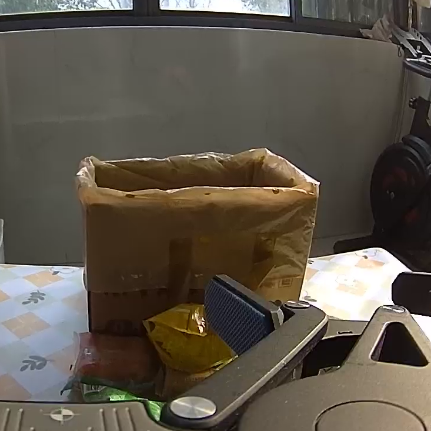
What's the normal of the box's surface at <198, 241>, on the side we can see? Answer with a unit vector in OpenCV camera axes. (0.25, 0.36, -0.90)
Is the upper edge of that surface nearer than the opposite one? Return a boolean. True
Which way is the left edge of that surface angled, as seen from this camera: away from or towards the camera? Towards the camera
